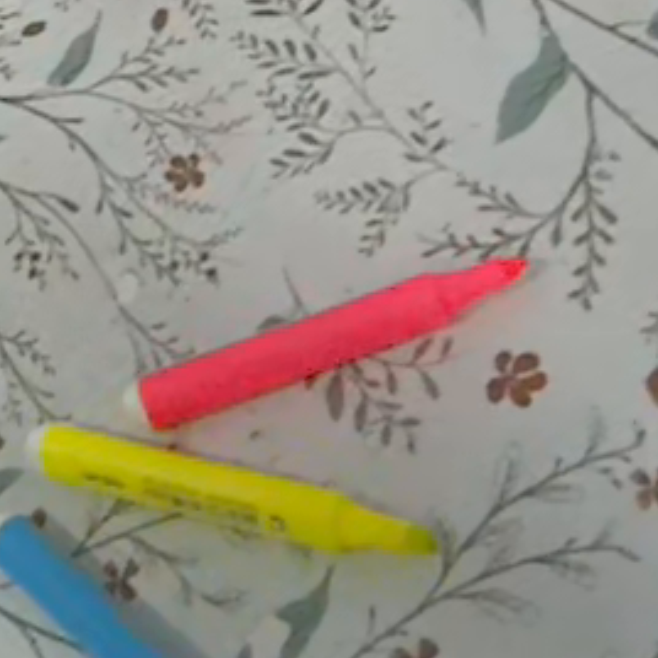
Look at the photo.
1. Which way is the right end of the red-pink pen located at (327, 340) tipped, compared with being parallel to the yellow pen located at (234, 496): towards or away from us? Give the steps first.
Ends: right (525, 268); left (134, 411)
Axis, left to right (right, down, forward): [0.94, -0.34, -0.04]
Other ends: right (440, 548); left (38, 446)
Other axis, left to right: [0.94, 0.15, -0.30]
Result: Away
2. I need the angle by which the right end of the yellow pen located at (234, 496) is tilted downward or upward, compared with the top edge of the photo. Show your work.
Ends: right (440, 548); left (38, 446)
Result: 14 degrees down
